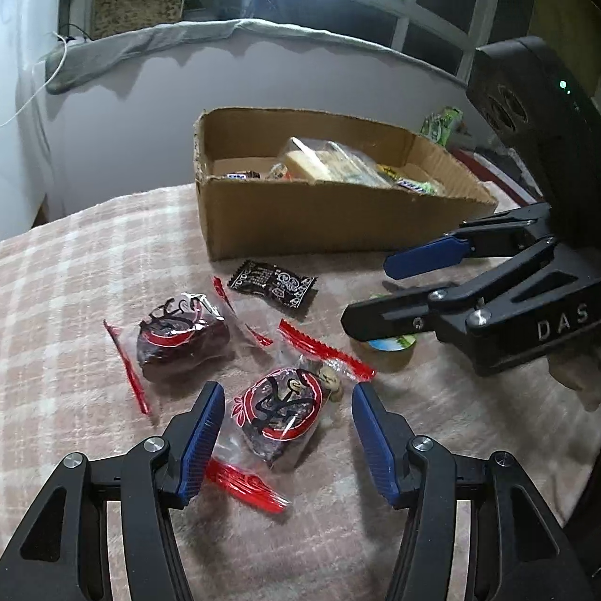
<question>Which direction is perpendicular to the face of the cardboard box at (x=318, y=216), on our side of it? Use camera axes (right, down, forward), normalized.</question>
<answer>x=0.21, y=0.83, z=-0.51</answer>
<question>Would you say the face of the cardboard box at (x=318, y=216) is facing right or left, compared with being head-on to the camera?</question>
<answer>right</answer>
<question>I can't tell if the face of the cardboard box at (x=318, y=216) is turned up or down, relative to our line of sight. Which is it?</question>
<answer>down</answer>
